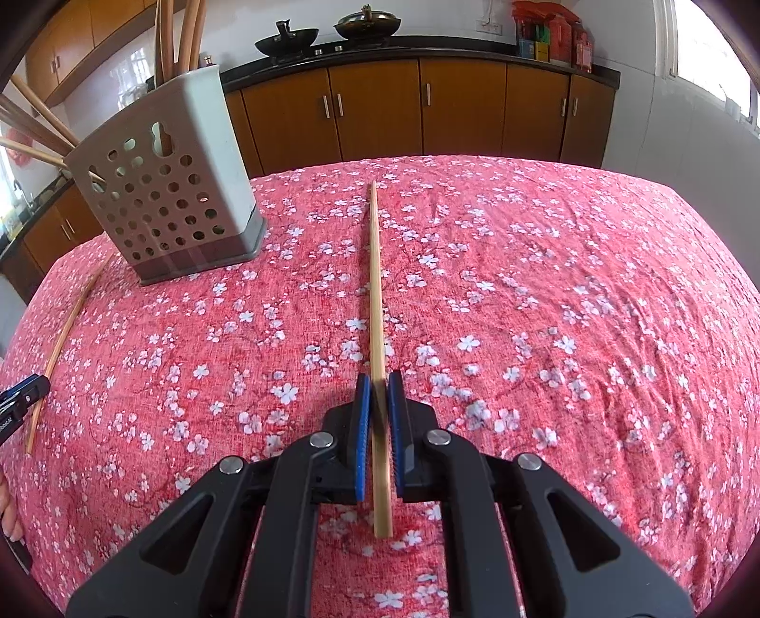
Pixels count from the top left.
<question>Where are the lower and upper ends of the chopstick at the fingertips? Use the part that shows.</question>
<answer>(383, 538) and (373, 180)</answer>
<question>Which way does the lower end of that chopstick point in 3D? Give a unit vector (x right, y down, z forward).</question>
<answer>[0.03, 0.77, -0.64]</answer>
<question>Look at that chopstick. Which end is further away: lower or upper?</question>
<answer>the upper end</answer>
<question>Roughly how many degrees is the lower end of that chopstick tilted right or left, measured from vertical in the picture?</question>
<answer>2 degrees right</answer>
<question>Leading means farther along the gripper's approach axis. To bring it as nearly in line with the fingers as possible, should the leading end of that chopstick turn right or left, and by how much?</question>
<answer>turn it 2 degrees right</answer>
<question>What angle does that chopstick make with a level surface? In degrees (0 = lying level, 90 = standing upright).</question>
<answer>1 degree</answer>
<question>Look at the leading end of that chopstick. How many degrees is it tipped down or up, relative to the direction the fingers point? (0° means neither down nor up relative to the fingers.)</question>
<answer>36 degrees up</answer>
